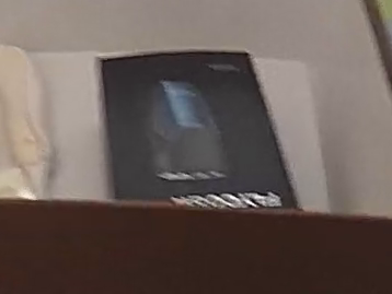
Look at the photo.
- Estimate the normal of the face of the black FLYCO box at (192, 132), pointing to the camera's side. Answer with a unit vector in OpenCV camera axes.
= (0.05, -0.74, -0.67)
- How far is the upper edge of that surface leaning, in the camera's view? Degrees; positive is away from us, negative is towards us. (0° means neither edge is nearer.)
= 49
